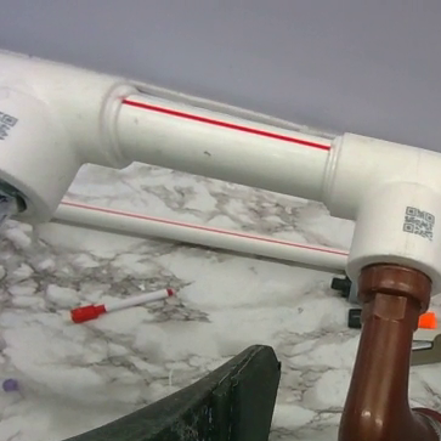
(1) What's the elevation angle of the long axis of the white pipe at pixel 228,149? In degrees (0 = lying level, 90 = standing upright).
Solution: 0°
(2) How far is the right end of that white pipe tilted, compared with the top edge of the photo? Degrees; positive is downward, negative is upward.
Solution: 12
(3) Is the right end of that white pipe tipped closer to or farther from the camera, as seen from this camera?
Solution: Closer
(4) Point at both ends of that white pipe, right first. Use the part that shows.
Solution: 326,171 and 115,124
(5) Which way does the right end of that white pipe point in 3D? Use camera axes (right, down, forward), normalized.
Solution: [0.94, 0.19, -0.28]
